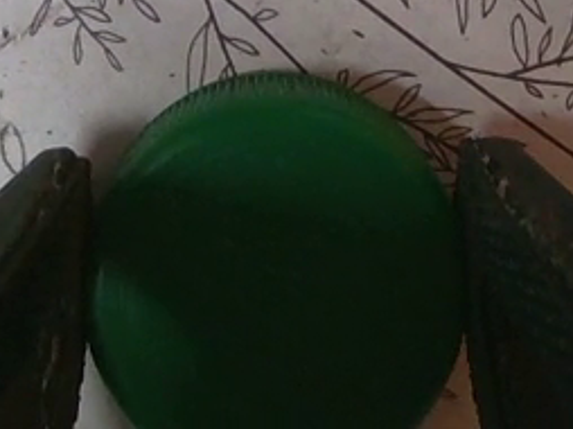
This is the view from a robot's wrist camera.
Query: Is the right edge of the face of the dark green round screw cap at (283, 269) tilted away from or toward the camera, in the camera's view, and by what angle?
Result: away by 1 degree
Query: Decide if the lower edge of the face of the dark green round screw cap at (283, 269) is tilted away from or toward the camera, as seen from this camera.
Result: away
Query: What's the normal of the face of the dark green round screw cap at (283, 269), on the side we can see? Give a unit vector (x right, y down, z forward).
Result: (0.01, 0.27, -0.96)
